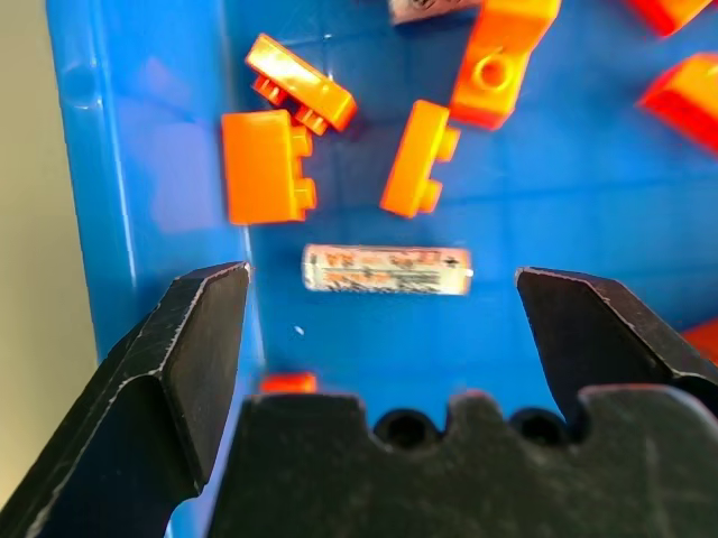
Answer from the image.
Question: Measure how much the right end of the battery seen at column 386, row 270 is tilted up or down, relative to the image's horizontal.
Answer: Down by 1 degree.

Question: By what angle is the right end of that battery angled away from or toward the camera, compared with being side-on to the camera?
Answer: 0 degrees.

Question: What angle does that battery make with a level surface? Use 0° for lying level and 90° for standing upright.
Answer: 0 degrees.

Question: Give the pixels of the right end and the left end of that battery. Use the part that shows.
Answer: column 472, row 272 and column 302, row 269

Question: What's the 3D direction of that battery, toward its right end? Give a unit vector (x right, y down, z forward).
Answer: [1.00, 0.02, -0.07]

